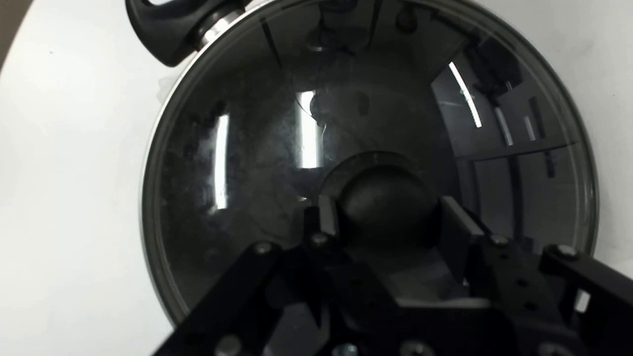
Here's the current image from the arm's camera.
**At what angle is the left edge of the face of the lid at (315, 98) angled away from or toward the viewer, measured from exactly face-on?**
1 degree toward the viewer

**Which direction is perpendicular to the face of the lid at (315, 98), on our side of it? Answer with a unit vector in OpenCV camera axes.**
x=0.03, y=0.03, z=-1.00

